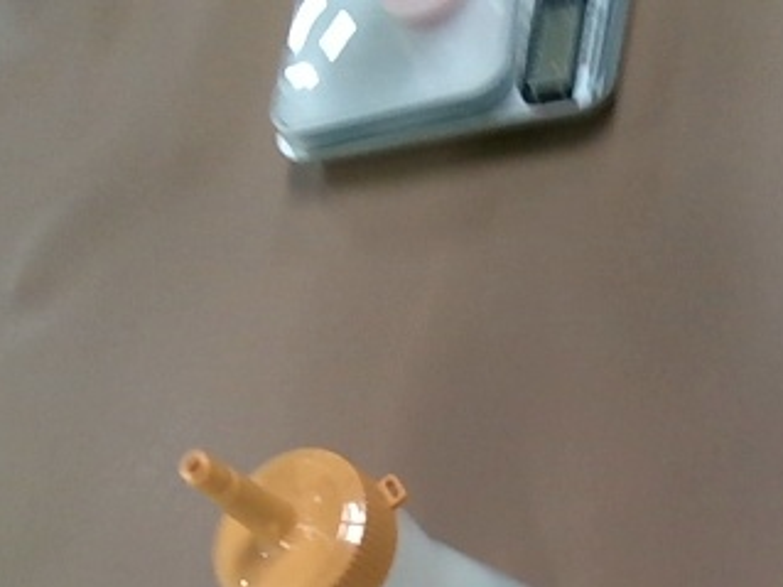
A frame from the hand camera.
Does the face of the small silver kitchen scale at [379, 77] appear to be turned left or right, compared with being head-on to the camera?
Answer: left
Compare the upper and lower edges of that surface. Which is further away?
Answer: the upper edge
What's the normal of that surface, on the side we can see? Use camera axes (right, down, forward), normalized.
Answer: x=-0.46, y=-0.53, z=-0.71
